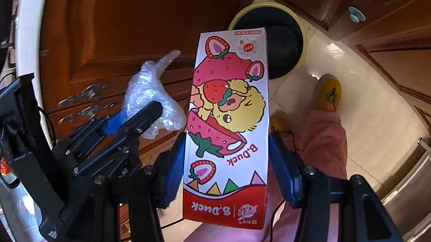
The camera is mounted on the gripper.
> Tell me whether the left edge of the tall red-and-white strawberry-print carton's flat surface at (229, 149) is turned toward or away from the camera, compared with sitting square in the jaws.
Away from the camera
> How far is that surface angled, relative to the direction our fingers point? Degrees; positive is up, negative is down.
37
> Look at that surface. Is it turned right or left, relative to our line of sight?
Left
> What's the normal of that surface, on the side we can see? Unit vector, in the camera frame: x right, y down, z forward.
[-0.27, -0.20, -0.94]
